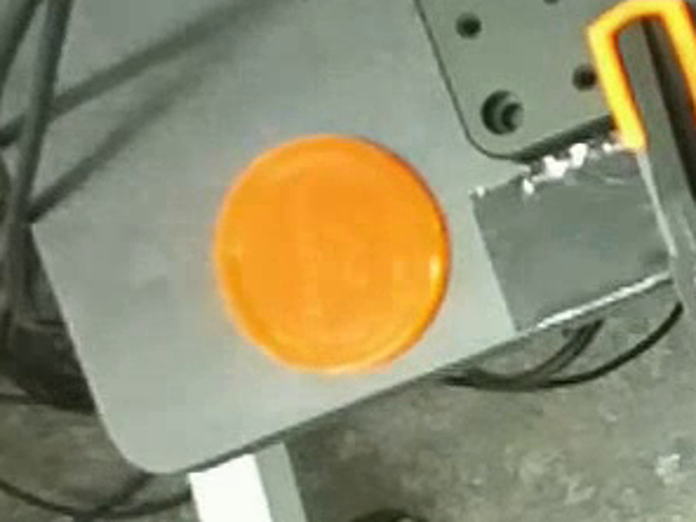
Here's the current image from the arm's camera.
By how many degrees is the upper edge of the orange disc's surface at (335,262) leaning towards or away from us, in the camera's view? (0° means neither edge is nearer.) away from us by 5 degrees
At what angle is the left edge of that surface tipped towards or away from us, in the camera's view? away from us by 30 degrees
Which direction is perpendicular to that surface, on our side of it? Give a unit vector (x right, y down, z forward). x=-0.49, y=-0.08, z=-0.87
